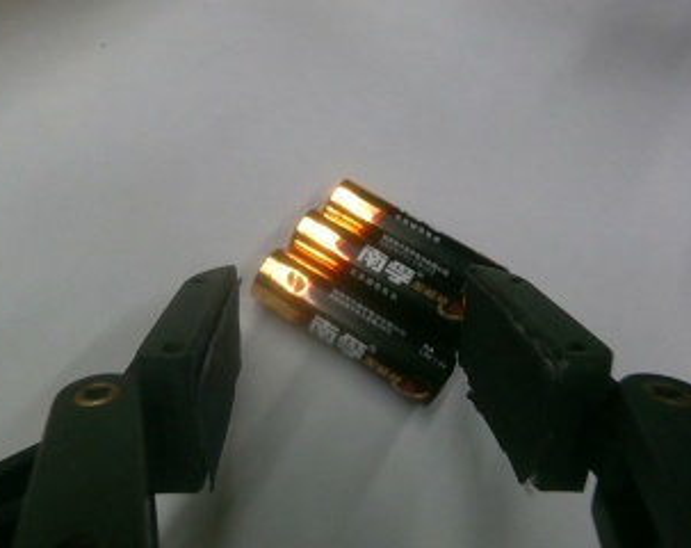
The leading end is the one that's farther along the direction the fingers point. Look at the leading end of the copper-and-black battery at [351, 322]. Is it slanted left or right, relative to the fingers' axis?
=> Left.
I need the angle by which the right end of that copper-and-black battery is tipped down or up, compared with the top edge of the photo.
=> Down by 33 deg.
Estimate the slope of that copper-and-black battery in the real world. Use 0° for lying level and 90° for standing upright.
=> 2 deg.
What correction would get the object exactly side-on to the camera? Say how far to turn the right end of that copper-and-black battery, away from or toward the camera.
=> Turn it away from the camera by 6 deg.
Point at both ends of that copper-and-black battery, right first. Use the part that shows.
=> [444, 382] and [262, 265]
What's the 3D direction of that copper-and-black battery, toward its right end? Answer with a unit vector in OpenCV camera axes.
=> [0.84, 0.52, -0.16]
